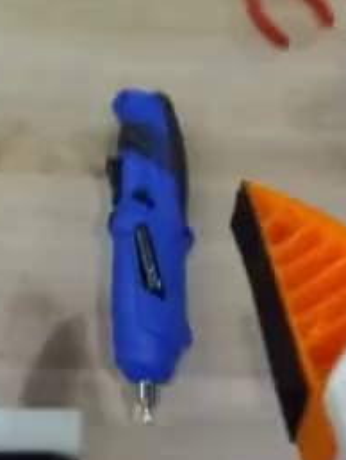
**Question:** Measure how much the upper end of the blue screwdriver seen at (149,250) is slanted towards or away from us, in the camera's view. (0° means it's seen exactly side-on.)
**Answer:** Away by 21°.

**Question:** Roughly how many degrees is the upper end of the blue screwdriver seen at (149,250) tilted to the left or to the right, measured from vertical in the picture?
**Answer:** Left by 1°.

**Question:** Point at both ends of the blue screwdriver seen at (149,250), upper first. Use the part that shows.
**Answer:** (147,89) and (151,421)

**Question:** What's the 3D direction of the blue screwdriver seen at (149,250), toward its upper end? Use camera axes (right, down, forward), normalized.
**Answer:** x=-0.02, y=-0.93, z=0.36

